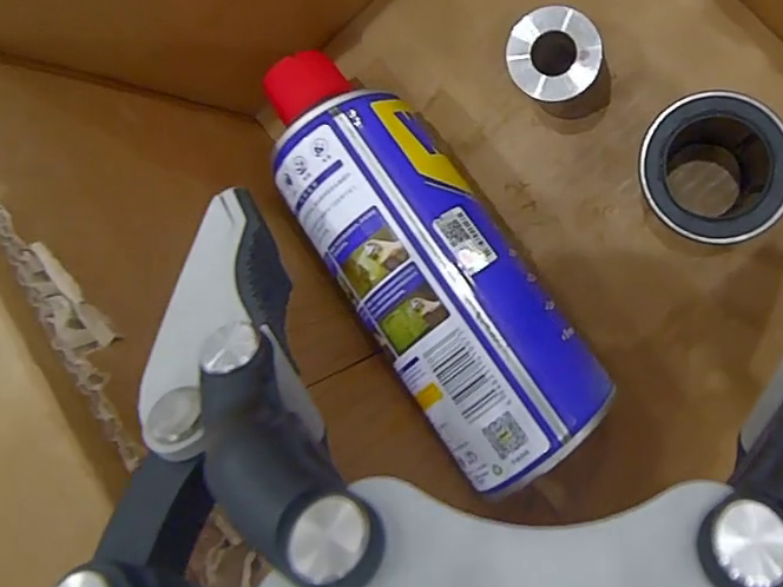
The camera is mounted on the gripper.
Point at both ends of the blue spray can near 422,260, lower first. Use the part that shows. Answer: 560,464 and 288,56
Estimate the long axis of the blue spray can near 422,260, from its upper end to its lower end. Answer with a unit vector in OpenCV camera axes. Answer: x=0.54, y=0.82, z=-0.18
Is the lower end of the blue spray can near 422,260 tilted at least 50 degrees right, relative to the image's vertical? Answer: no
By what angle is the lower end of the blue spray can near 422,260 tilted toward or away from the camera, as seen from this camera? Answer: 13 degrees toward the camera
